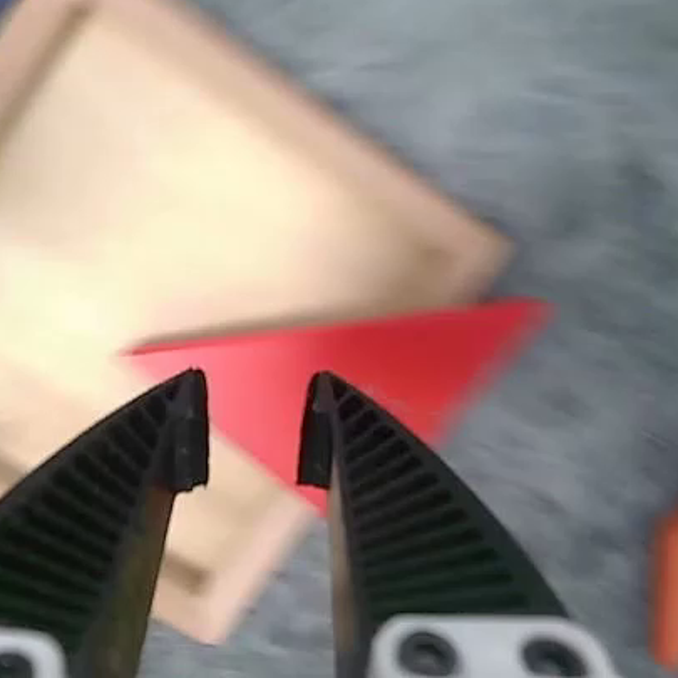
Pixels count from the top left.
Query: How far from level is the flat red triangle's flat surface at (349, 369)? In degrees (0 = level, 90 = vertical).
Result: 1 degree
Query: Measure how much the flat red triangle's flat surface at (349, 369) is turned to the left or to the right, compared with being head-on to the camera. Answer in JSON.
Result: {"direction": "right", "degrees": 7}
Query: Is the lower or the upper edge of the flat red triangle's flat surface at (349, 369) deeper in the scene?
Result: the lower edge
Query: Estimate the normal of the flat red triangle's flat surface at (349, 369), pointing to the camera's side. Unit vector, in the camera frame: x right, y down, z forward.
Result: (0.11, 0.24, -0.96)
